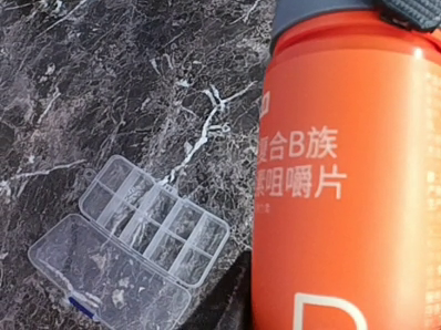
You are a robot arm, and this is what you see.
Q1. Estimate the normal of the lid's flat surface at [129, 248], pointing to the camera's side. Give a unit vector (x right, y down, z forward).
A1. (-0.04, -0.39, -0.92)

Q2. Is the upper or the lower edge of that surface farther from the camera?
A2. the upper edge

